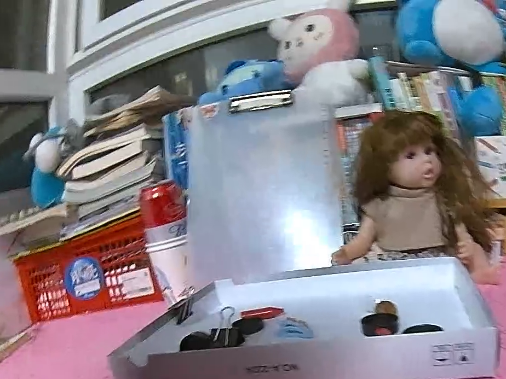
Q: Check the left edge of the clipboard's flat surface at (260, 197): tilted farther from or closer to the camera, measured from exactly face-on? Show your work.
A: Normal (right, down, forward): x=-0.26, y=-0.34, z=-0.90
Result: farther
